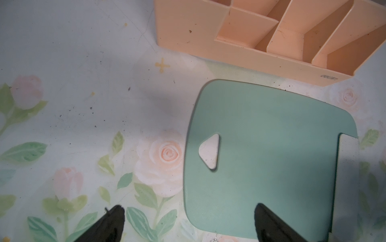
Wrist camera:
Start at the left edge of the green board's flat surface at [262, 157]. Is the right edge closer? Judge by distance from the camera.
No
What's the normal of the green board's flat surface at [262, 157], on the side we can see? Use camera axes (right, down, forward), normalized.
(0.17, -0.07, -0.98)
